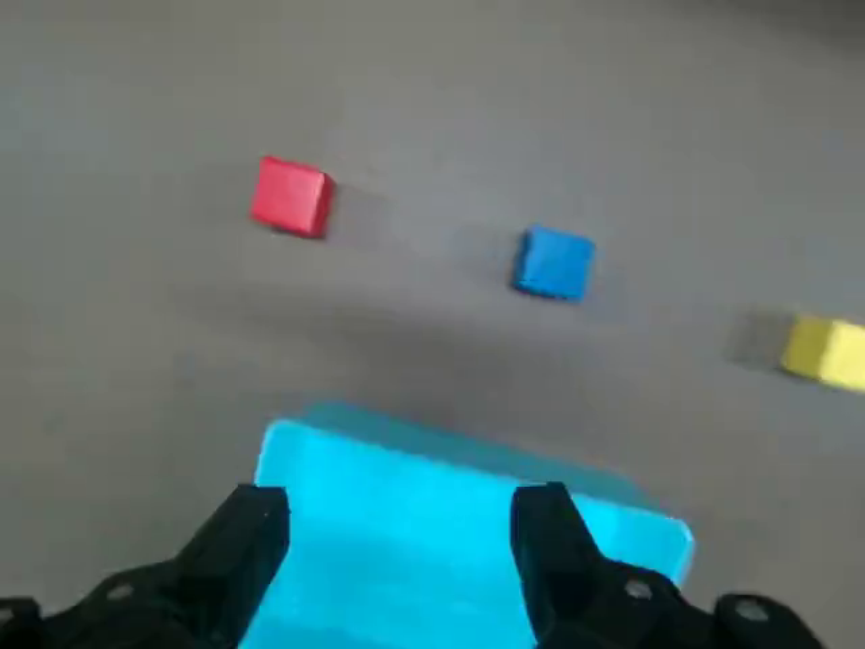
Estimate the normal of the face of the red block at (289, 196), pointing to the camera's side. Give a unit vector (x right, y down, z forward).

[-0.01, 0.11, -0.99]

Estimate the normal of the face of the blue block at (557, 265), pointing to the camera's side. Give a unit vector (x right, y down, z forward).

[-0.03, 0.07, -1.00]

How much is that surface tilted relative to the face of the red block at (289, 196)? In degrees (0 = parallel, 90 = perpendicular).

2 deg

